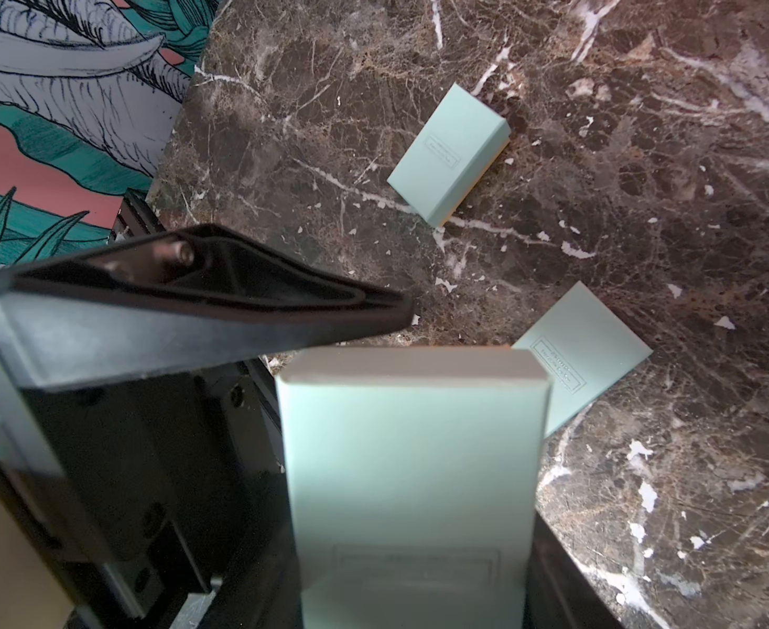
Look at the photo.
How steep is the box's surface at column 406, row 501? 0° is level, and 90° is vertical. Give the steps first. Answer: Normal (right, down, forward): [-0.08, 0.22, -0.97]
Up: [-0.55, -0.08, -0.83]
Result: 34 degrees
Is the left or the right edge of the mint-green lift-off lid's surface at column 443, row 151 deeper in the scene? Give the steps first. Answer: Normal (right, down, forward): [-0.55, -0.08, -0.83]
Result: left
